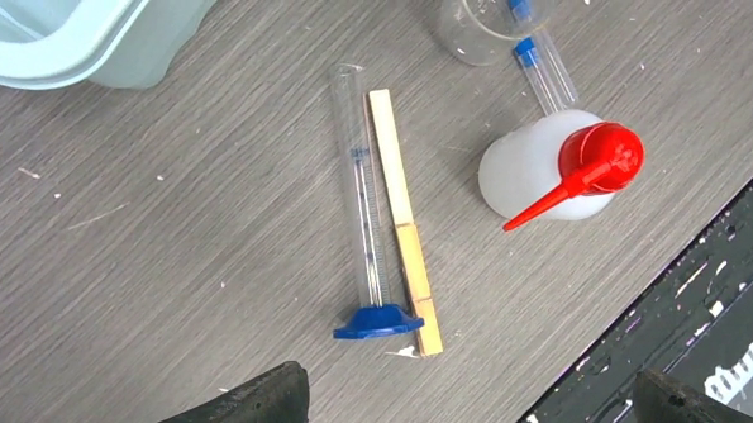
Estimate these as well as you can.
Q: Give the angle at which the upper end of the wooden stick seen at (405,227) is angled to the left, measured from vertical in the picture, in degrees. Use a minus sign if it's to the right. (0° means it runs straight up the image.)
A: 12
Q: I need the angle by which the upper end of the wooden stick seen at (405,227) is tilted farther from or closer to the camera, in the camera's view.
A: 3 degrees farther.
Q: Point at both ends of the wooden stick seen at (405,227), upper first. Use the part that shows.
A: (376,90) and (433,354)
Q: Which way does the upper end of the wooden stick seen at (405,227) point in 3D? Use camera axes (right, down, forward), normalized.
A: (-0.20, -0.97, 0.09)
